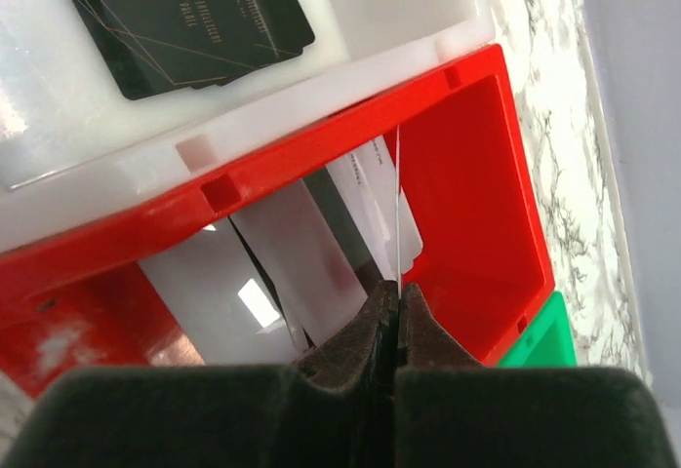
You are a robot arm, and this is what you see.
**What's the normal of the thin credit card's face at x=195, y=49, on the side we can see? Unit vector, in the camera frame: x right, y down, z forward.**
[0.54, 0.05, -0.84]

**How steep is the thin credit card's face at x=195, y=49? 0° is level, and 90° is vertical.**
2 degrees

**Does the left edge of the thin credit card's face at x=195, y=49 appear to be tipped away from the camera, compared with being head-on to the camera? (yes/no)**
no

